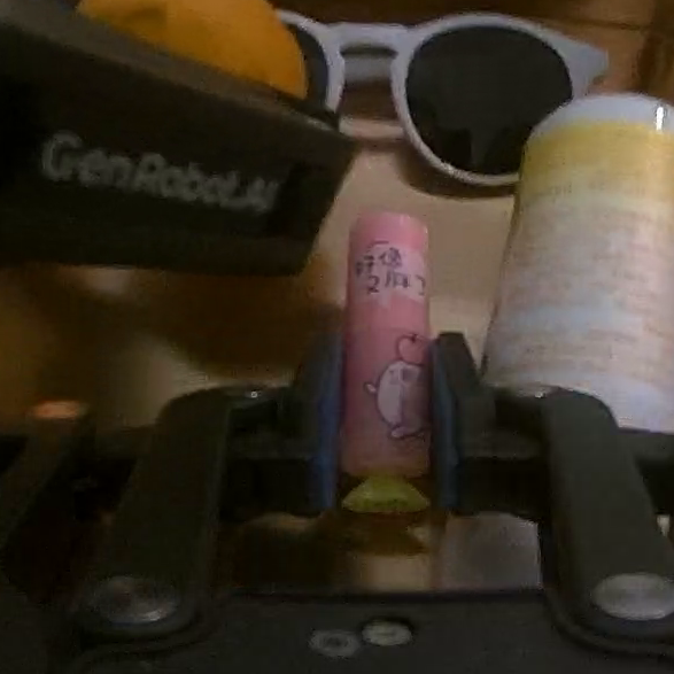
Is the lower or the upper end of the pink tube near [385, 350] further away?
Upper

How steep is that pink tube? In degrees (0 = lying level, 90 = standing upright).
12°

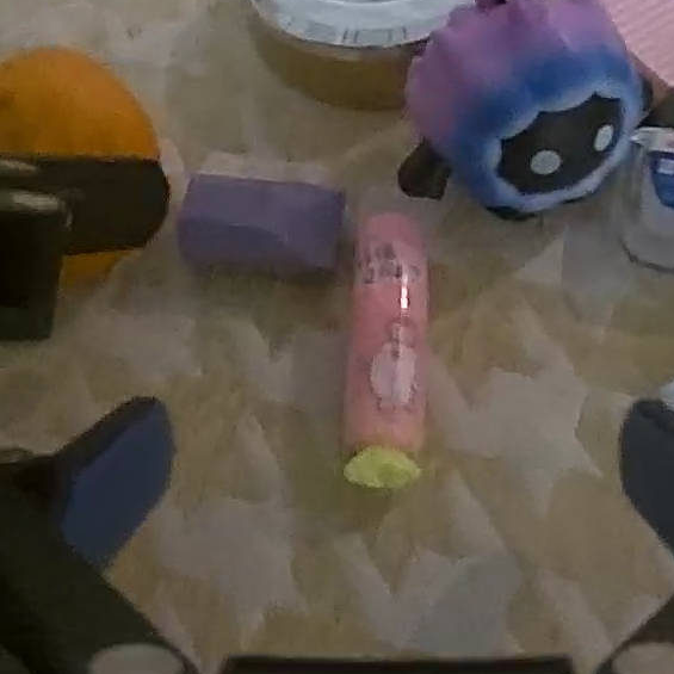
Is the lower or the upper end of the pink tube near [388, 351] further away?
Upper

